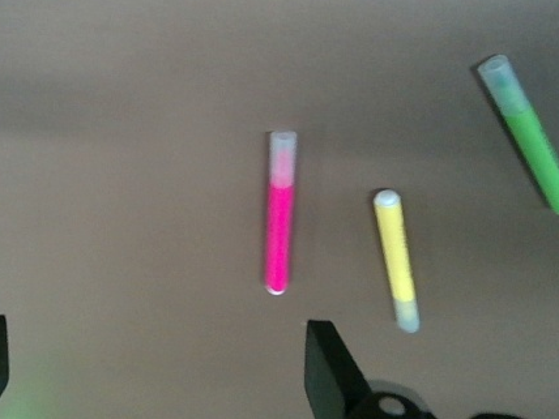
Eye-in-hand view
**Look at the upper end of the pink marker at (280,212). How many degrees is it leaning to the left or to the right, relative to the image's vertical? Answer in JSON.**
{"direction": "right", "degrees": 2}

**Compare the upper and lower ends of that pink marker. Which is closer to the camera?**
Upper.

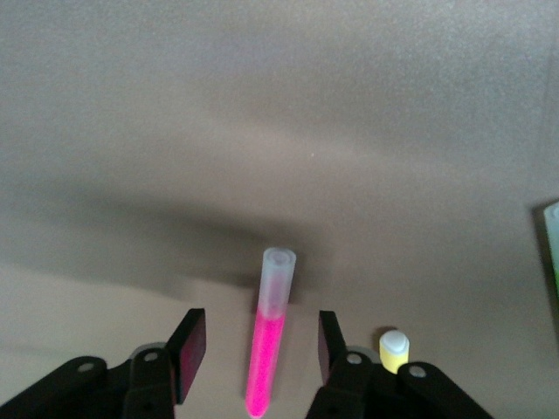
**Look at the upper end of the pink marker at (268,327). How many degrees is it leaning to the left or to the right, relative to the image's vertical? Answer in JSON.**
{"direction": "right", "degrees": 8}

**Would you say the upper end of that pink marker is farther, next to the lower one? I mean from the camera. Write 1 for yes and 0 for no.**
0

